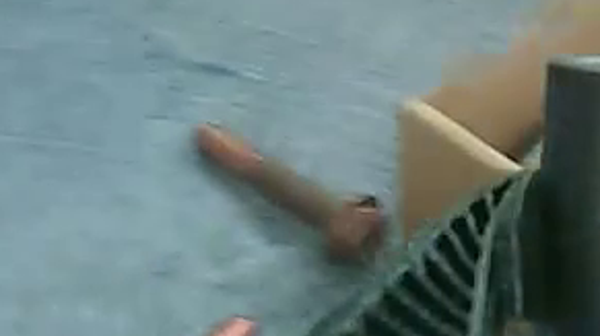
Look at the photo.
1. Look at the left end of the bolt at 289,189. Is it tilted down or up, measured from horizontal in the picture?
Up
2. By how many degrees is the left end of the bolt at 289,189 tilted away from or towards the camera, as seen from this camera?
Away by 40 degrees
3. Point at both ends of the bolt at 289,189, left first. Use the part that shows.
195,131 and 378,245
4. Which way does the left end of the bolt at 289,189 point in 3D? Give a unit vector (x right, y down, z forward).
[-0.64, -0.43, 0.63]
